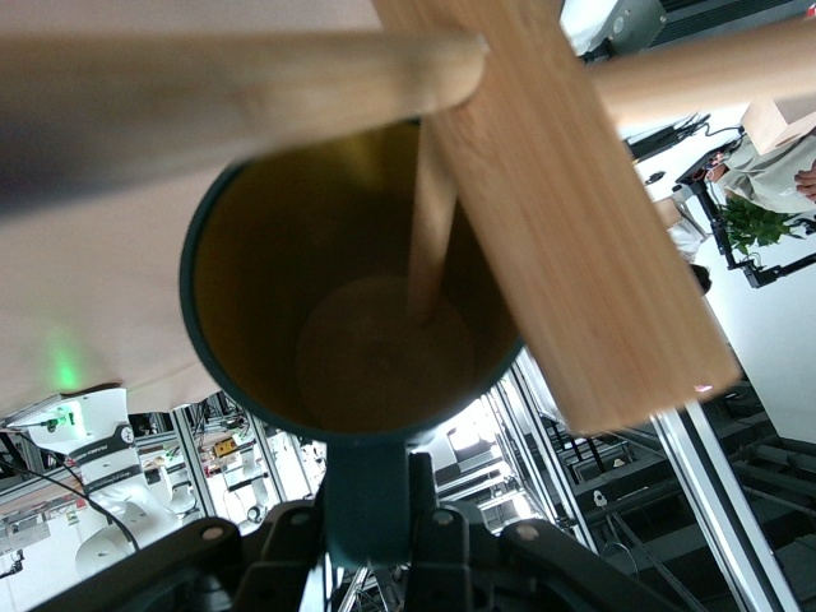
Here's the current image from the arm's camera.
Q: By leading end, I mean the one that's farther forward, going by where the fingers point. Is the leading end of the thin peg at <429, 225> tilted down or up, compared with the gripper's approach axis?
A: down
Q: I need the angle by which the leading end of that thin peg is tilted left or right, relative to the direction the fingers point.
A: left by 1°
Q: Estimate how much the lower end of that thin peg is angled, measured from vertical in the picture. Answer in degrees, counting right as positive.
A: -5
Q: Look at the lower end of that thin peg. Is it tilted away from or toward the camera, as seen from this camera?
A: away
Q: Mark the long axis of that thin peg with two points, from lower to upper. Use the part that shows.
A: <421, 323> and <438, 121>
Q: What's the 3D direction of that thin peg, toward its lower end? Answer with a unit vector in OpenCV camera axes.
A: x=0.00, y=0.34, z=0.94
